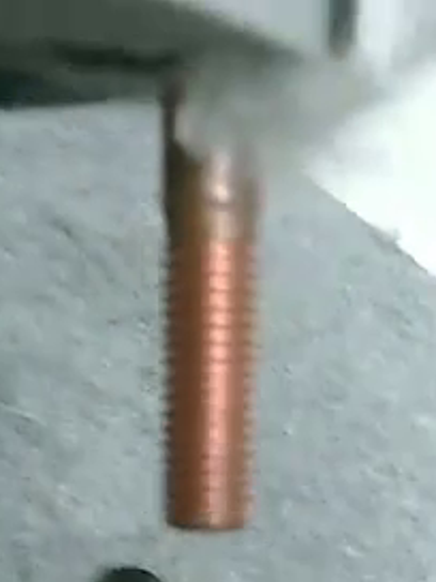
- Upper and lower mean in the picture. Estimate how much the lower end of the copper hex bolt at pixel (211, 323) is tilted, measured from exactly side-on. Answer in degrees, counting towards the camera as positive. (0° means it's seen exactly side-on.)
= 2
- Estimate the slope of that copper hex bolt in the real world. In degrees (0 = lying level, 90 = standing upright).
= 50 deg
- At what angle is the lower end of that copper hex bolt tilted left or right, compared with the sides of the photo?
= right by 1 deg
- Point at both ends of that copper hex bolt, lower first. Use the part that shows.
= (214, 529) and (207, 97)
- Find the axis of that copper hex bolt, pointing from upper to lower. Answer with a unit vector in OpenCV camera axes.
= [0.01, 1.00, -0.06]
